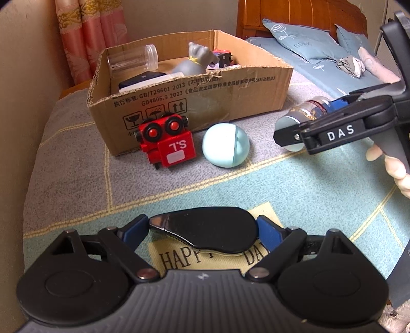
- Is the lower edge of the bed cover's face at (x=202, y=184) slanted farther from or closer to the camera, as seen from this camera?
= closer
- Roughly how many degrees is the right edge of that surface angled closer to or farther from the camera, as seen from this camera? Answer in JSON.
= {"direction": "farther", "degrees": 1}
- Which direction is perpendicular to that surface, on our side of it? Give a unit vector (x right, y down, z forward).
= [0.03, -0.60, -0.80]
